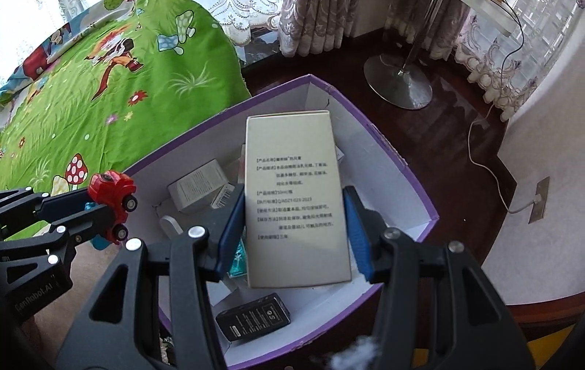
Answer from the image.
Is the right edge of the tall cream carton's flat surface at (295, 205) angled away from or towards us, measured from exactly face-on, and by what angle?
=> 0 degrees.
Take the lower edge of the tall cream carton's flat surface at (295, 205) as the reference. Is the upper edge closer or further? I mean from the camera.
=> Further.
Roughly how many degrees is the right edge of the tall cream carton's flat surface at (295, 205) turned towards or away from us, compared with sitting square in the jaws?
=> 0 degrees.
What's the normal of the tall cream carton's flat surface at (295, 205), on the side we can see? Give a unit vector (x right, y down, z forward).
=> x=-0.02, y=-0.25, z=-0.97
